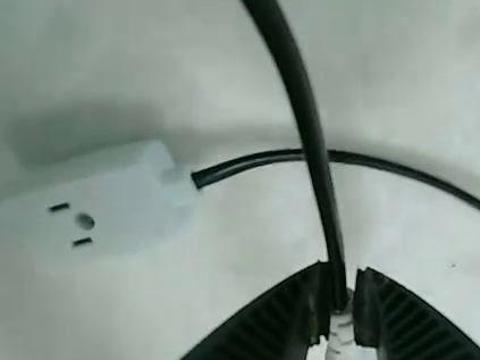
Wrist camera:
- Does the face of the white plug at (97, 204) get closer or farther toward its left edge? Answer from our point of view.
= farther
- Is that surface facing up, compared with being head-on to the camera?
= no
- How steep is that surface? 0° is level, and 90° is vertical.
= 3 deg
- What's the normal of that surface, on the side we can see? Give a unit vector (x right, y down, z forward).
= (-0.23, 0.37, -0.90)
